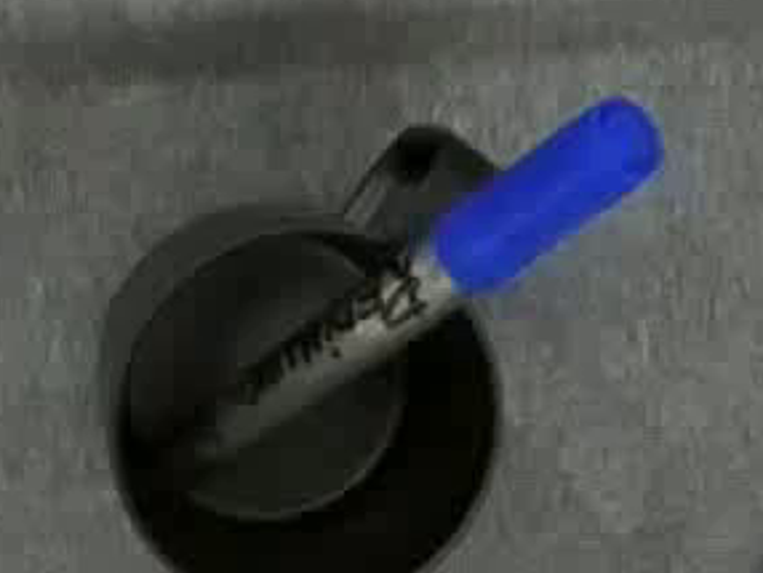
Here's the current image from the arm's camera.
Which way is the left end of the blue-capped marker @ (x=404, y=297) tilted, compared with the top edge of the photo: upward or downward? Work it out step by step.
Ends: left (x=173, y=464); right (x=650, y=120)
Result: down

